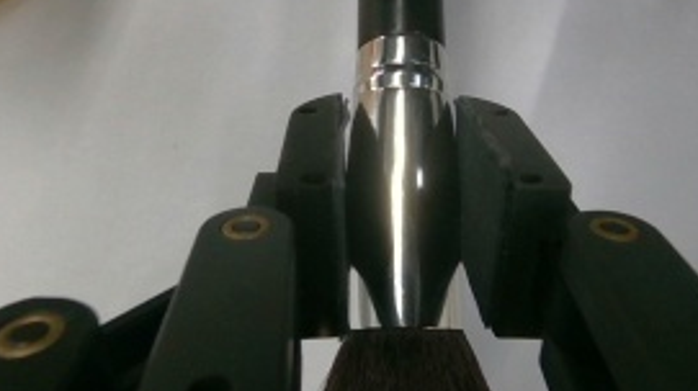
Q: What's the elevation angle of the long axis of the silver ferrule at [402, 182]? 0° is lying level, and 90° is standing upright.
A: 4 degrees
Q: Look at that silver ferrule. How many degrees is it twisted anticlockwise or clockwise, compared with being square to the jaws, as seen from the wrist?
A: Anticlockwise by 2 degrees
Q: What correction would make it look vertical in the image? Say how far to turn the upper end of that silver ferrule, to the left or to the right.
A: Turn it right by 2 degrees
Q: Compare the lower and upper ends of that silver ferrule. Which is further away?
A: Upper
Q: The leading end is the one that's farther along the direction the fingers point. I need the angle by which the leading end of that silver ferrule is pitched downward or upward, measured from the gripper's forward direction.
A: Up by 58 degrees
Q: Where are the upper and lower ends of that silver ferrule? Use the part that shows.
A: [395, 35] and [407, 326]
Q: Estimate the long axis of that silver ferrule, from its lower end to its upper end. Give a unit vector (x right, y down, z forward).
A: [-0.02, -0.97, 0.26]
